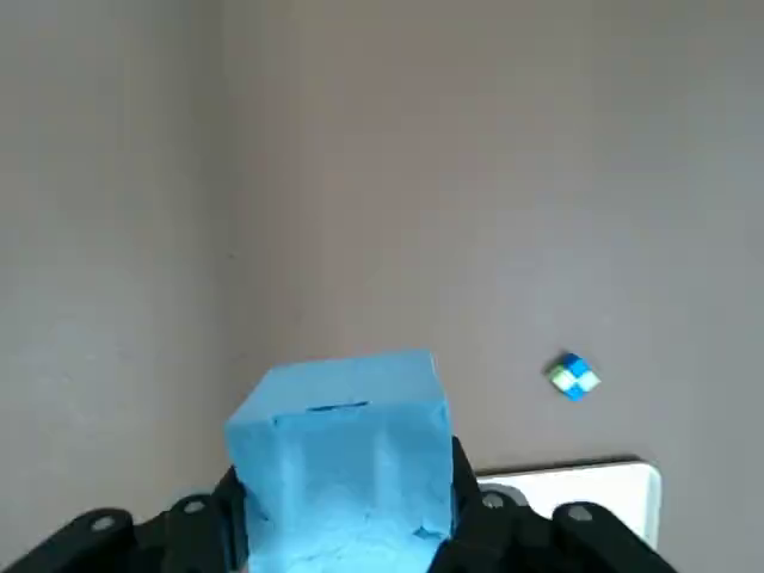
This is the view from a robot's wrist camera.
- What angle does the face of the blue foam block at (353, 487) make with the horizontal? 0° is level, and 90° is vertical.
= 7°
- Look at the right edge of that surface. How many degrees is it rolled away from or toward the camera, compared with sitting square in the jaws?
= 1° away from the camera
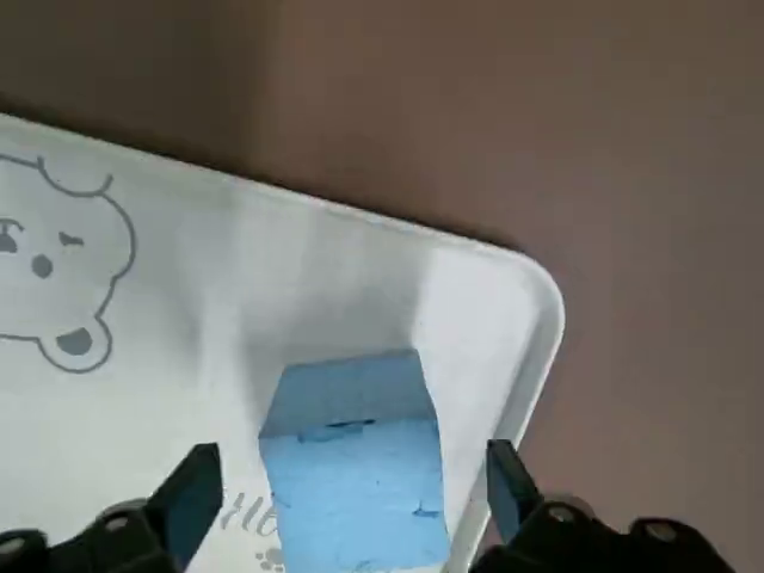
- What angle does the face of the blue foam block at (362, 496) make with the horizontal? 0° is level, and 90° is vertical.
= 3°
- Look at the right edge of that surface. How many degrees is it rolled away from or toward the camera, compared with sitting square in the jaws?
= 3° away from the camera
